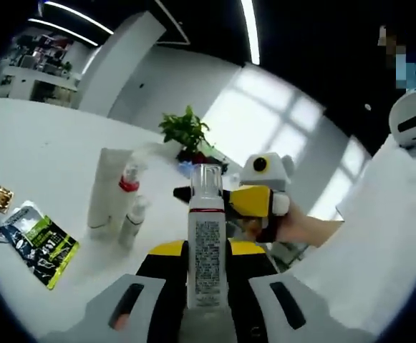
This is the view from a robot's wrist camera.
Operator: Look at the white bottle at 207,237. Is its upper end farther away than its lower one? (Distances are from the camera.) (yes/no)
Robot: yes
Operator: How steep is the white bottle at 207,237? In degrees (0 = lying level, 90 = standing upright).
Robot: 36 deg
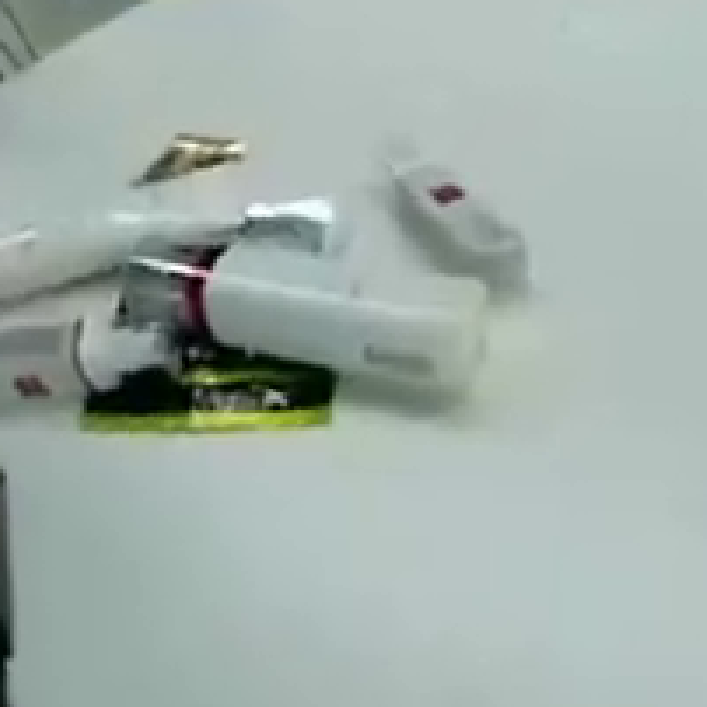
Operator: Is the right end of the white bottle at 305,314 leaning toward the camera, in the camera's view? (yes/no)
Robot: yes
